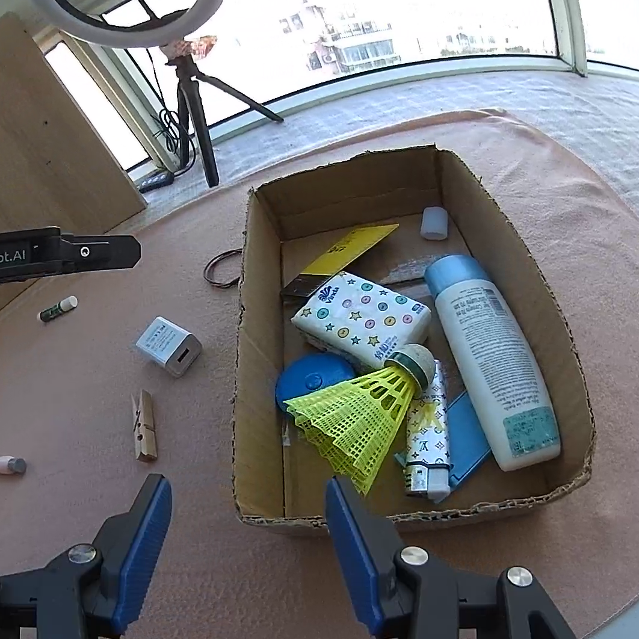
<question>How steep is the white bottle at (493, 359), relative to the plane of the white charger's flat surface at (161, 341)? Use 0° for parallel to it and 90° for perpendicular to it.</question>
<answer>3°.</answer>
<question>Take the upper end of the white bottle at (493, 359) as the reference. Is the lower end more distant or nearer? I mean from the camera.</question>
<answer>Nearer.</answer>
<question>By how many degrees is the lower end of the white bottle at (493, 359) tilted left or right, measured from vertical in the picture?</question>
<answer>23° right.</answer>
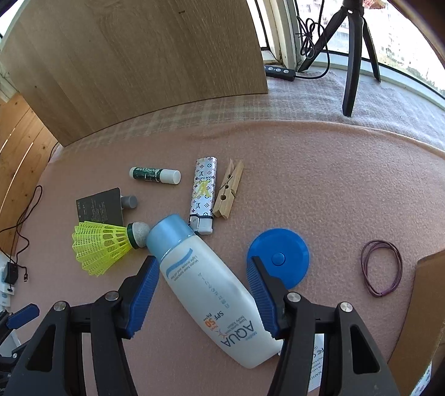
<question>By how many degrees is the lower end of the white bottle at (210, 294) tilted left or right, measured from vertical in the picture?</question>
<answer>36° right.</answer>
